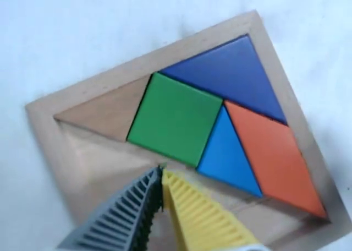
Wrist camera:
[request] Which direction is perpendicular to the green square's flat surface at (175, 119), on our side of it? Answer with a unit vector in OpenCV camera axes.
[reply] (0.02, -0.05, -1.00)
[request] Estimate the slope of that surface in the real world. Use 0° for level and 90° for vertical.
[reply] 3 degrees
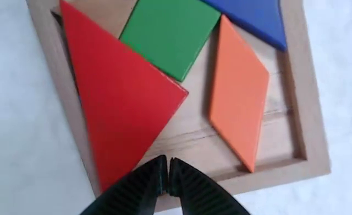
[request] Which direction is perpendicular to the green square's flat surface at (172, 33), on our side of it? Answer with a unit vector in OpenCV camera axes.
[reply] (-0.12, 0.02, -0.99)
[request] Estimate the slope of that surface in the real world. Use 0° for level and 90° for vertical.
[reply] 1 degree
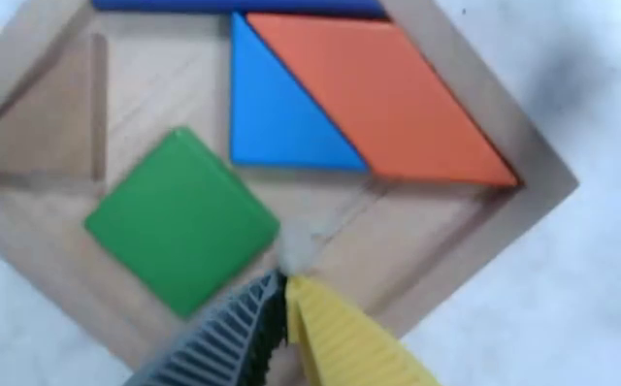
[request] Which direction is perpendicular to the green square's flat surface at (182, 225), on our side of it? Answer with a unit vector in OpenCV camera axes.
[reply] (0.01, 0.17, -0.99)
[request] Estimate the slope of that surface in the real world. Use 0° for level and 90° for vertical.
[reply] 1 degree
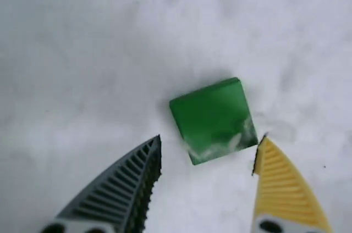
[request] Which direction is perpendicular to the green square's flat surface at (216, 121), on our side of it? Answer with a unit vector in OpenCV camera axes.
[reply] (-0.01, 0.37, -0.93)
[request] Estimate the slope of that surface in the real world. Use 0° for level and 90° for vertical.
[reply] 1 degree
